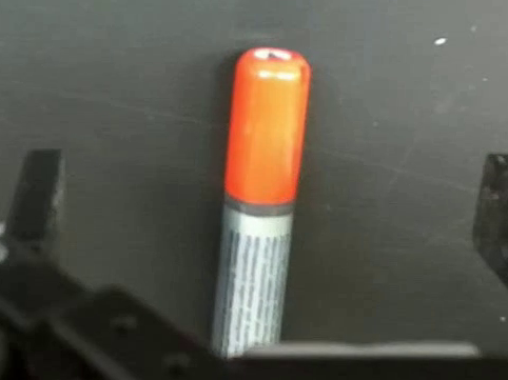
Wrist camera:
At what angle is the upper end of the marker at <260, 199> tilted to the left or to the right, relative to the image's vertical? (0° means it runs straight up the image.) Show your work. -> Ends: upper <273, 48>; lower <246, 359>
Result: right by 5°
